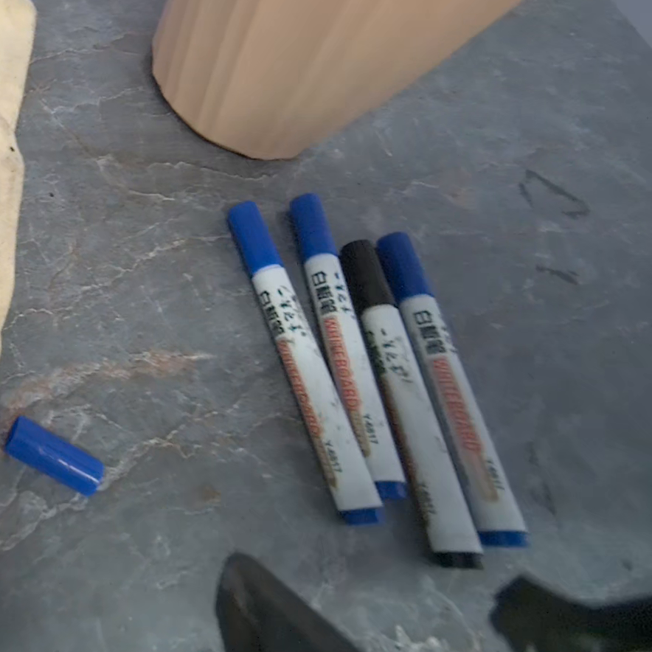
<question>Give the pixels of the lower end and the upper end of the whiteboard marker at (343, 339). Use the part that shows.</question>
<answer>(390, 499) and (301, 195)</answer>
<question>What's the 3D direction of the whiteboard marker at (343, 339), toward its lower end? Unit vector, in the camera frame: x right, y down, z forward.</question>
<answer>[0.21, 0.90, -0.37]</answer>
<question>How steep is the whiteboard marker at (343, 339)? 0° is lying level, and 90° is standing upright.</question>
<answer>0°</answer>
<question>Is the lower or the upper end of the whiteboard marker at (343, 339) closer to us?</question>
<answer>The lower end</answer>
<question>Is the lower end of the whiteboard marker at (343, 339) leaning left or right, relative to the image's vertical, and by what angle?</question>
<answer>16° right</answer>
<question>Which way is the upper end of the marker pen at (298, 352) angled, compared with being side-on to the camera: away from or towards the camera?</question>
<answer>Away from the camera</answer>
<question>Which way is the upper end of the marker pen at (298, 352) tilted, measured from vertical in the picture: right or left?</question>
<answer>Left</answer>
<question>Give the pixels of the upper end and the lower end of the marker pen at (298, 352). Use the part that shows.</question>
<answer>(240, 203) and (365, 524)</answer>
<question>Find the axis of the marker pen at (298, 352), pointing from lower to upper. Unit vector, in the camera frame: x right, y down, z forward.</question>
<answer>[-0.32, -0.92, 0.24]</answer>
